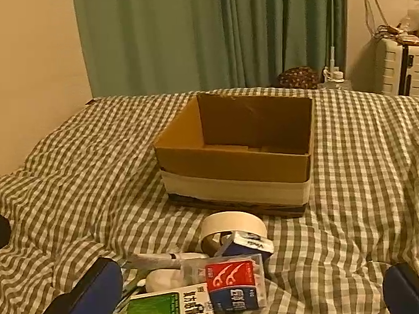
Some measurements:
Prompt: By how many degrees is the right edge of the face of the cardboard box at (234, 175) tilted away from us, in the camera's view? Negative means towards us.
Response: -15

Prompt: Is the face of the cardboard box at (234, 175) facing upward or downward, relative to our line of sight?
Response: down

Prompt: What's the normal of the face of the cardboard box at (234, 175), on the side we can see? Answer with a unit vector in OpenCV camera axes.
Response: [-0.27, 0.55, -0.79]

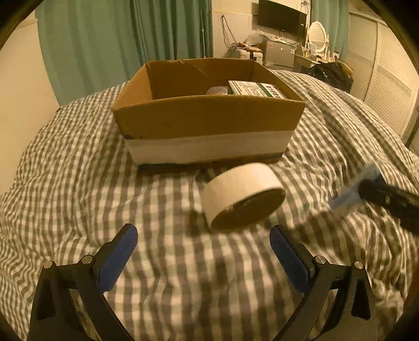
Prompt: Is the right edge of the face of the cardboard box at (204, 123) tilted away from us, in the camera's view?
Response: yes

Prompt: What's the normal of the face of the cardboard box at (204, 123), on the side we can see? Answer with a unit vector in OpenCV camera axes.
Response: [0.16, 0.77, -0.62]

